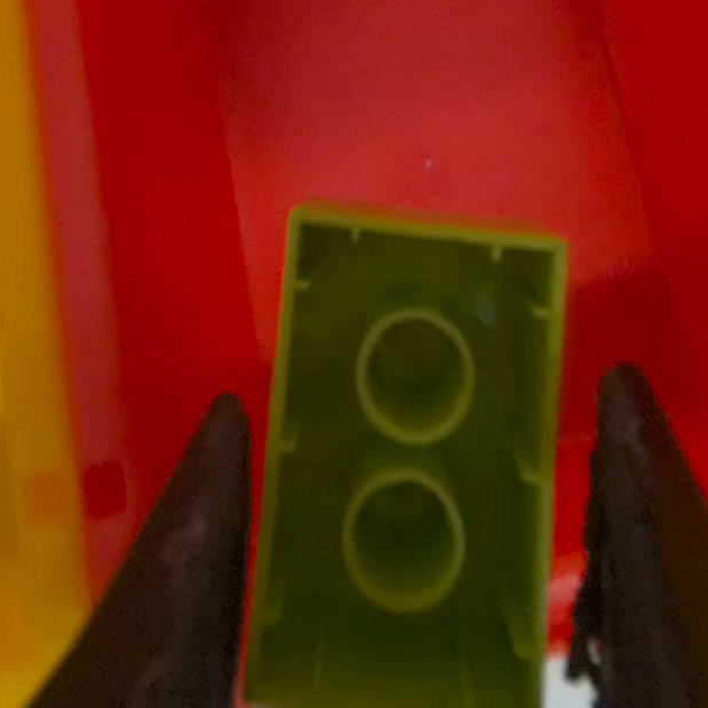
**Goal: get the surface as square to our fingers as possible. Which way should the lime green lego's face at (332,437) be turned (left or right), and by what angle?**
turn it right by 6°

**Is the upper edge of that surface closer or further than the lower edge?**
closer

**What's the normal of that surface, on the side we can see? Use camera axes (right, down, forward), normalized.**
[-0.07, 0.14, -0.99]

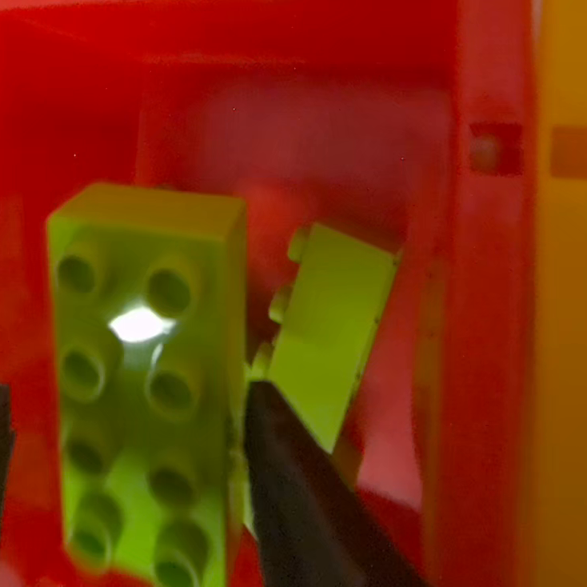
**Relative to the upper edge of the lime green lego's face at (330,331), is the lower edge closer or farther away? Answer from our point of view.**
farther away

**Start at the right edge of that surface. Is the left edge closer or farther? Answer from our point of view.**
farther

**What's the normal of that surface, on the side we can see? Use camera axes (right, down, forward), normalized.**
[-0.26, 0.20, -0.94]

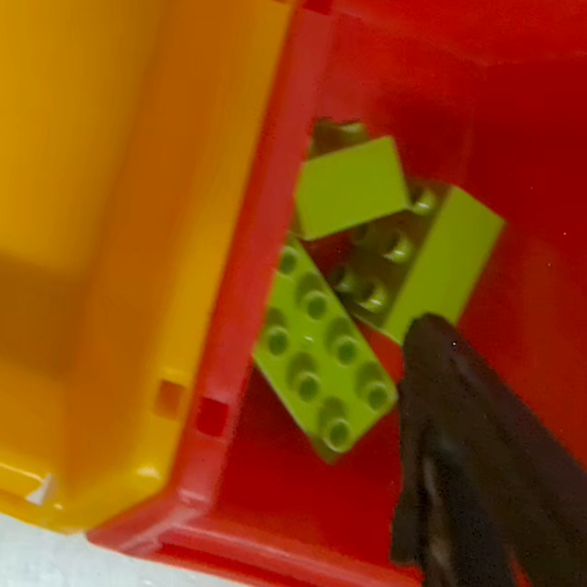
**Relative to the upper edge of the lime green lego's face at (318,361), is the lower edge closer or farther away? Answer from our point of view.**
farther away

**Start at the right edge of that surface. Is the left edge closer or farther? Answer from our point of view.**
closer

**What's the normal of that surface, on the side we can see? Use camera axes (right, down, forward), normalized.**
[0.39, 0.37, -0.84]

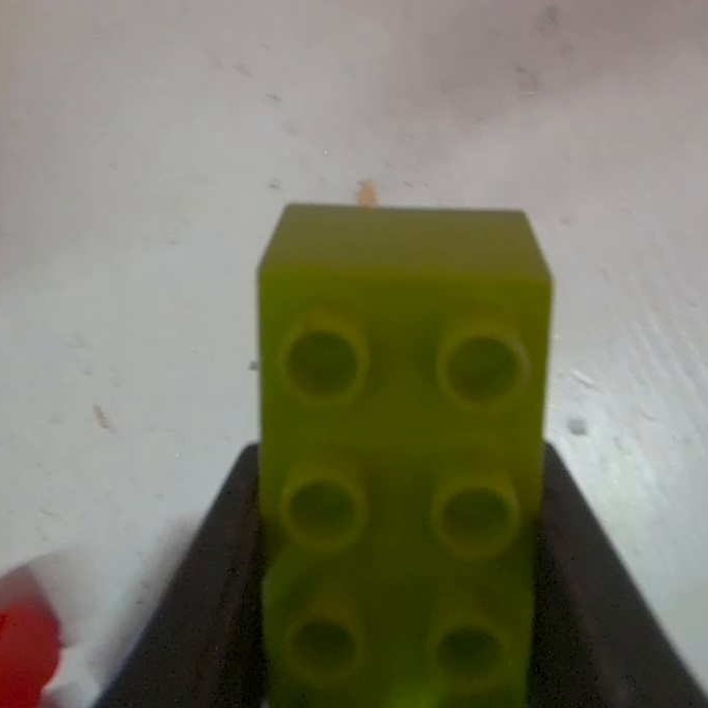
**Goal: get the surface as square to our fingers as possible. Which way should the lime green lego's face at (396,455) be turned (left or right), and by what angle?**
turn it right by 2°

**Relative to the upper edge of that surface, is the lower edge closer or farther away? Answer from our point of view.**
farther away

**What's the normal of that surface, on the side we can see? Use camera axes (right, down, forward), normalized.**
[-0.06, 0.46, -0.89]

